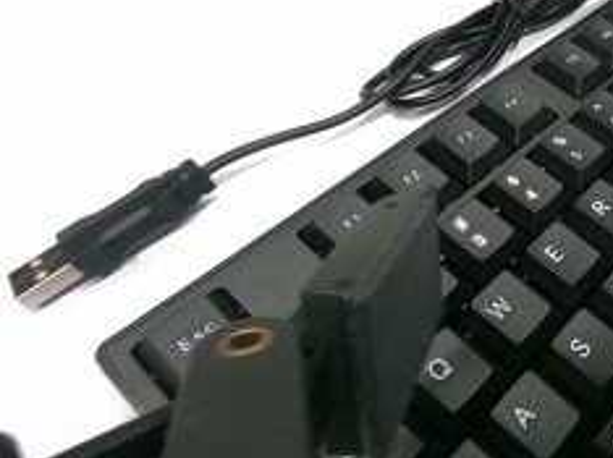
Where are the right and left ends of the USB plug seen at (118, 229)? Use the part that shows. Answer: (202, 170) and (17, 298)
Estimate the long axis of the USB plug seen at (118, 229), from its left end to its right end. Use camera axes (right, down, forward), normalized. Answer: (0.74, -0.66, 0.12)
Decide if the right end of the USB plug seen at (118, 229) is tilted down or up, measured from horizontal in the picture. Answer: Up
